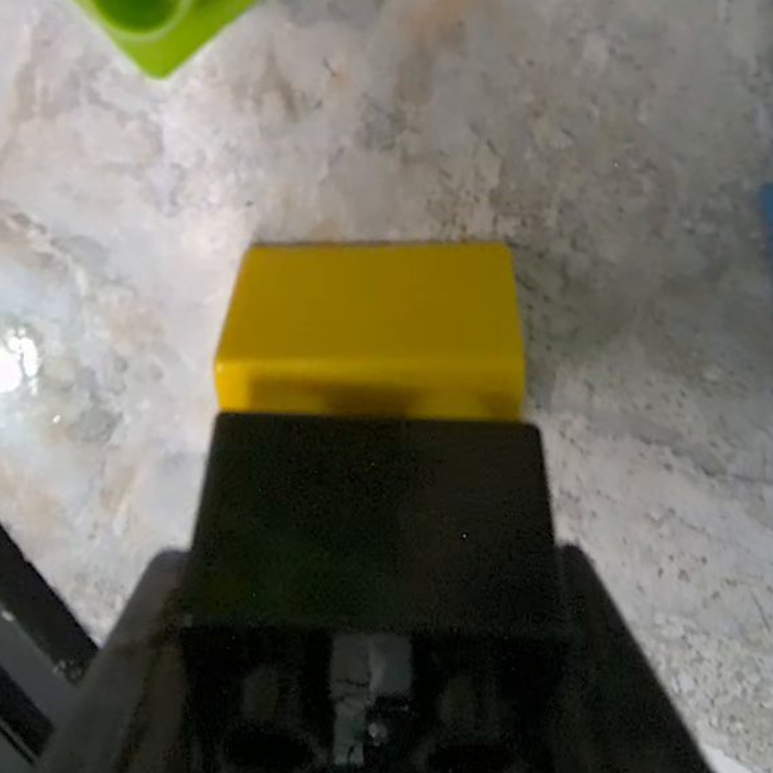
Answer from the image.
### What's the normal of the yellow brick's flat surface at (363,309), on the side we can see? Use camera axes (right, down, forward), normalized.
(-0.02, -0.63, -0.77)

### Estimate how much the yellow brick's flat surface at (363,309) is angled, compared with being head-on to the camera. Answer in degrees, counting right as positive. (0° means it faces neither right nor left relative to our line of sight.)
-3

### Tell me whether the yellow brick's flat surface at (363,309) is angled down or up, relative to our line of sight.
Up

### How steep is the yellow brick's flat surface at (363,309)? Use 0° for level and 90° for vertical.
85 deg

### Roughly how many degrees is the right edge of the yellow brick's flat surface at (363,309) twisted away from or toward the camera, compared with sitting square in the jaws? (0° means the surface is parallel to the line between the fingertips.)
Toward by 3 deg

